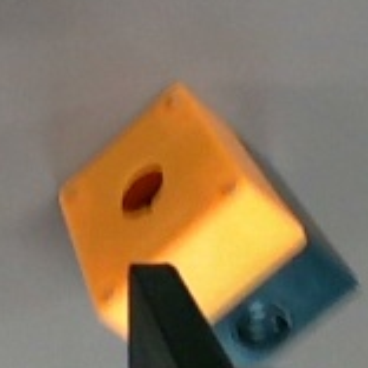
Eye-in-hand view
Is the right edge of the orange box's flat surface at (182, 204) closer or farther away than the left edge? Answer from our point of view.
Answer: Closer.
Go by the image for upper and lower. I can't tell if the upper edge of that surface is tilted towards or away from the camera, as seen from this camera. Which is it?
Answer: Away from the camera.
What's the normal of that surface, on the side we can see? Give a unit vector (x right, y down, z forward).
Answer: [-0.62, -0.52, -0.58]
